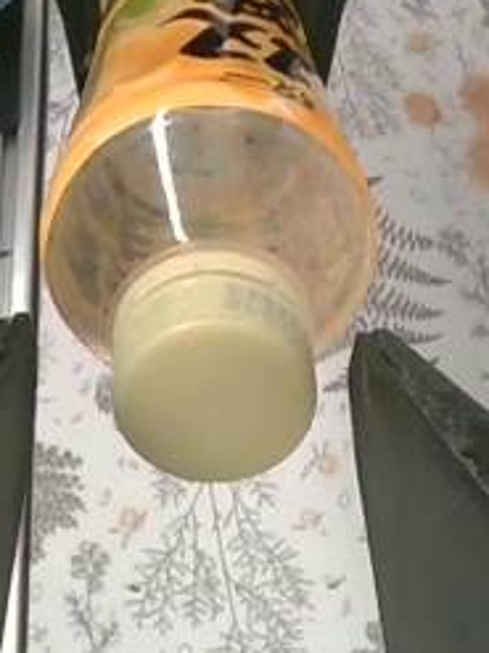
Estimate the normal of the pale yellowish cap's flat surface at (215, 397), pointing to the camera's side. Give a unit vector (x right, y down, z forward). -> (0.09, 0.52, -0.85)
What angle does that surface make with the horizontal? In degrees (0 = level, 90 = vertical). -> 51 degrees
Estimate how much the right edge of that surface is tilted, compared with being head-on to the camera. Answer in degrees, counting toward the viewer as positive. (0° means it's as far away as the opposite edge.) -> -5
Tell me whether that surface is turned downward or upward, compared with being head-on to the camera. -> Down
